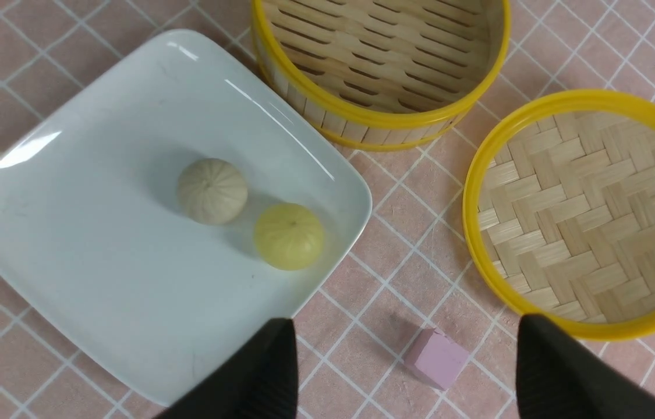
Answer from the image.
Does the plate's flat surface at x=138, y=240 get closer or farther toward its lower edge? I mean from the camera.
Closer
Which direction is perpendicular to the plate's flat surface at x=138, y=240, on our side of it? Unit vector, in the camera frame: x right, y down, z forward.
(0.11, -0.24, -0.97)
